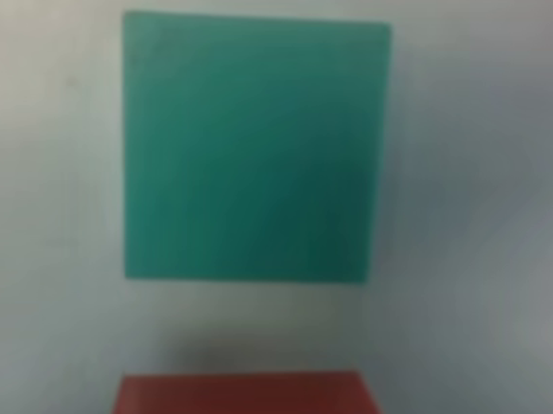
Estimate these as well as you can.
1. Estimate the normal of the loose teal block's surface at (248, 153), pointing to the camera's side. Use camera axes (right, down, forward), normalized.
(0.18, 0.15, -0.97)
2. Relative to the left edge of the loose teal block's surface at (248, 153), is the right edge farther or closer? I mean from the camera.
farther
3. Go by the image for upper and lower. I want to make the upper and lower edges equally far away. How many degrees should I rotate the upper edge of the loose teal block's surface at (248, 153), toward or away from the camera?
turn it away from the camera by 5 degrees
